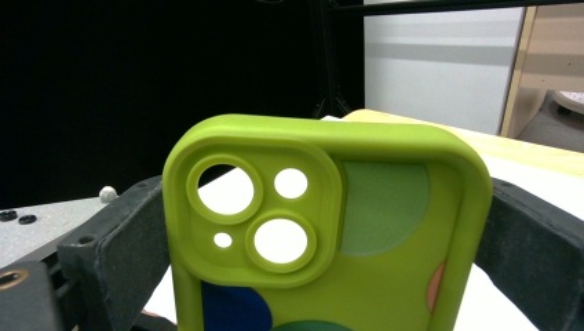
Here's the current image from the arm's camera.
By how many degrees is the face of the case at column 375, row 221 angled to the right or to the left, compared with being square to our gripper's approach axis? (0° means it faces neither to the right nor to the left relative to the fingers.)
1° left
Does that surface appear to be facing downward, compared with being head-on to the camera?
yes
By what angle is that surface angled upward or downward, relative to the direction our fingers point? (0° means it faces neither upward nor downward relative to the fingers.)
2° down
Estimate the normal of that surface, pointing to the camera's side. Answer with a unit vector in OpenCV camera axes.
x=0.00, y=0.33, z=-0.94
